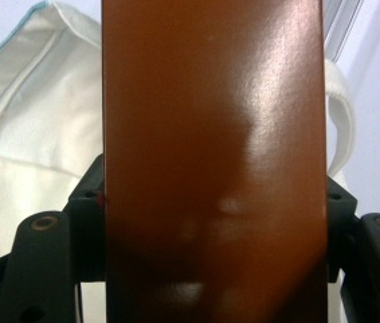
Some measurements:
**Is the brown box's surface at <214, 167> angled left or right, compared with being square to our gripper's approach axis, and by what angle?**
Left by 2 degrees.

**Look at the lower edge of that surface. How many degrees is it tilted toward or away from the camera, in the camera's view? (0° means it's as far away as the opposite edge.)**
Away from the camera by 2 degrees.

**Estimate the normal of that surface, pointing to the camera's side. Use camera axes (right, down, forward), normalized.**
x=0.03, y=0.01, z=-1.00

